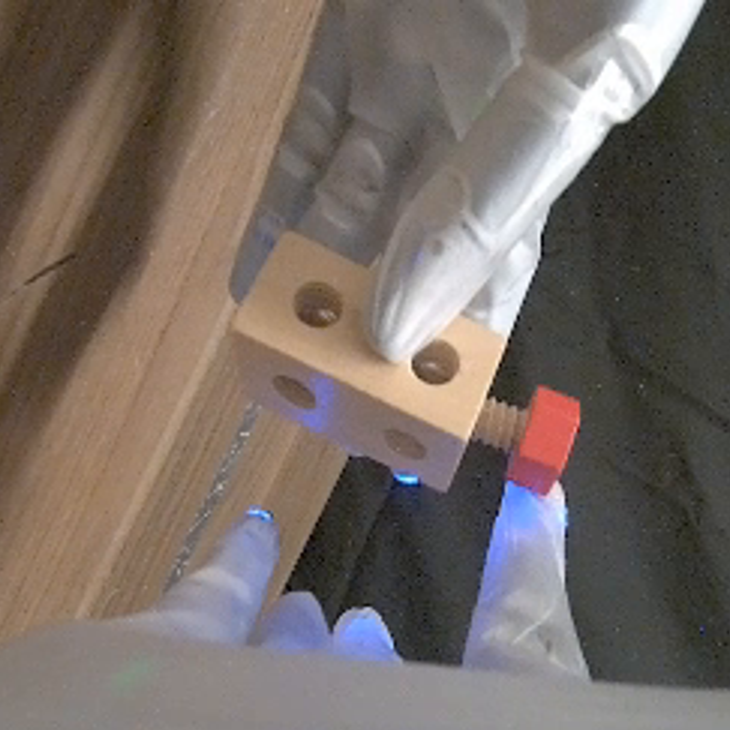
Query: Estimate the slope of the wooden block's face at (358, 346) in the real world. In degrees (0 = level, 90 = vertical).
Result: 86 degrees
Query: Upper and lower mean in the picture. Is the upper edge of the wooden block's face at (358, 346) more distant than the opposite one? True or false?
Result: true
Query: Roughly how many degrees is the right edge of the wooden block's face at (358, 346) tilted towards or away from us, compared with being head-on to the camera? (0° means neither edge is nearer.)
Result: 3 degrees away from us
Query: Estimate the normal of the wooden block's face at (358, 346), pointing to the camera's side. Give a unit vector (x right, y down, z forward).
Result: [0.06, -0.49, -0.87]
